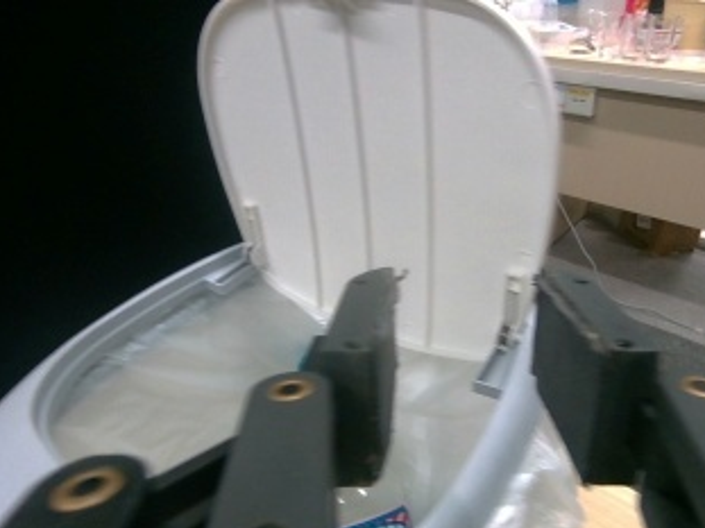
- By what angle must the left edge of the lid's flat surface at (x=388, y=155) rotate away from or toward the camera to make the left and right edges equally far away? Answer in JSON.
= {"turn": "toward", "degrees": 34}
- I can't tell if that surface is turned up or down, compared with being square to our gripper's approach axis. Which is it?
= down
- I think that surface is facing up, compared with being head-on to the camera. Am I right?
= no
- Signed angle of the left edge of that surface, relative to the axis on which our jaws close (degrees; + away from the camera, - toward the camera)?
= 30
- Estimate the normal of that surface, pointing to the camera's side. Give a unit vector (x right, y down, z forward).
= [-0.59, 0.46, -0.67]
